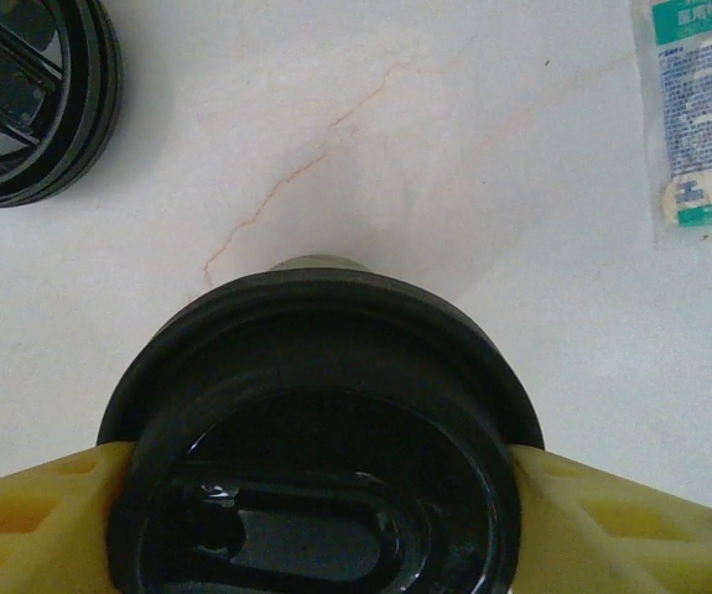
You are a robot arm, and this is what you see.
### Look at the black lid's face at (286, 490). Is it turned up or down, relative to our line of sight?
down

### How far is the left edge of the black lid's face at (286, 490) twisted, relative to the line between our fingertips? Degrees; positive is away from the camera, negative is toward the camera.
-1

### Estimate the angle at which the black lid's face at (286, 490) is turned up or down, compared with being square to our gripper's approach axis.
15° up

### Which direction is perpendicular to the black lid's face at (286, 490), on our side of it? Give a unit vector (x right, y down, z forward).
(0.10, 0.21, -0.97)

